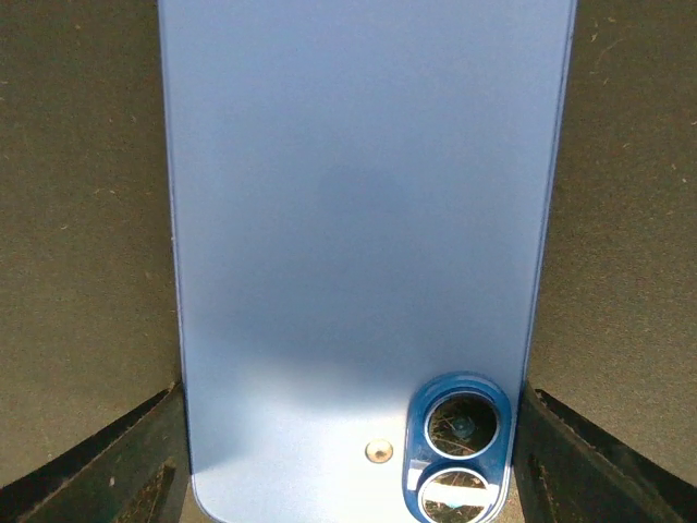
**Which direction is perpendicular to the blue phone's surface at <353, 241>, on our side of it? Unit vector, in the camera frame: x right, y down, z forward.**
x=-0.01, y=0.20, z=-0.98

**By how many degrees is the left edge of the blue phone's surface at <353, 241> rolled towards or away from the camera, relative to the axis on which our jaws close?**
0 degrees.

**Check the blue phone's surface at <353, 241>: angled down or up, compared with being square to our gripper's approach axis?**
Up.

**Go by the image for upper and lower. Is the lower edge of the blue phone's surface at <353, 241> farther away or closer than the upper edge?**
Farther away.

